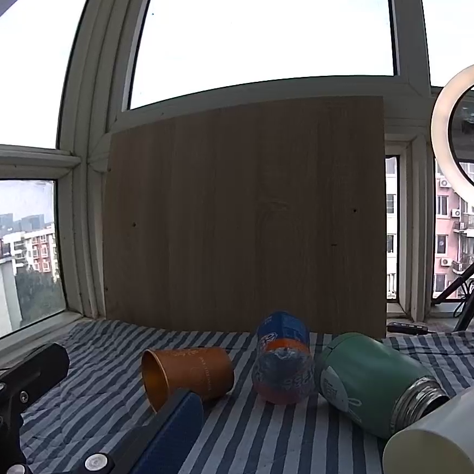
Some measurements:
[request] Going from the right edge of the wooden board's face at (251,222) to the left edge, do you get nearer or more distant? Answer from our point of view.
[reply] more distant
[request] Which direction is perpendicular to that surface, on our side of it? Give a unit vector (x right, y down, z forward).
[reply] (-0.35, -0.05, -0.94)
